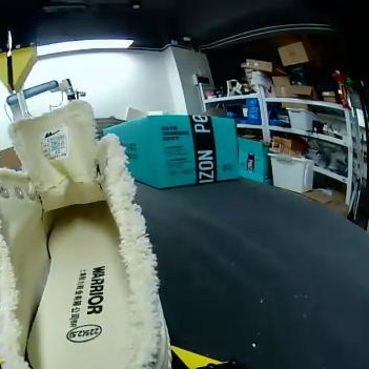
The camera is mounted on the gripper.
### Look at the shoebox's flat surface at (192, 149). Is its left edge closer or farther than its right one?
Closer.

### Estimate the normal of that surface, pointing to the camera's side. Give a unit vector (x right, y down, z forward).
(0.55, 0.17, -0.82)

